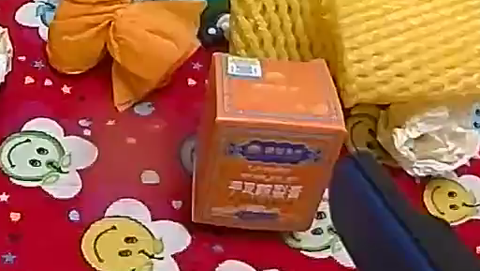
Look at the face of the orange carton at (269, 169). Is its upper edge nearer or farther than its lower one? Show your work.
Normal (right, down, forward): [0.06, 0.56, -0.82]
Result: nearer
